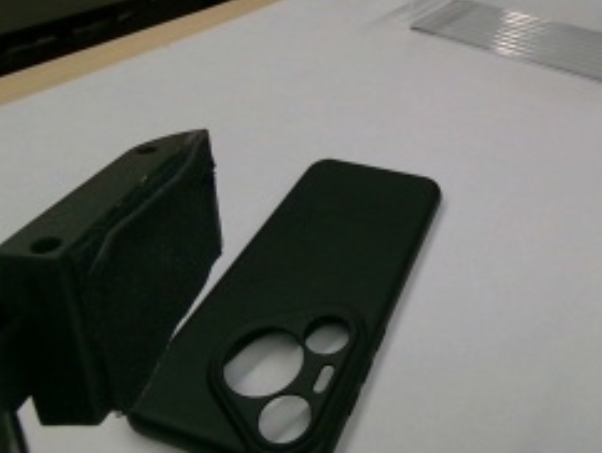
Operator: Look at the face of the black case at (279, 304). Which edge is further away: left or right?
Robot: The left edge.
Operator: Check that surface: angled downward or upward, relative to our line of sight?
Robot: Upward.
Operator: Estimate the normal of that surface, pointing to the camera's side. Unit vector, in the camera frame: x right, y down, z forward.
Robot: [-0.12, -0.74, -0.66]
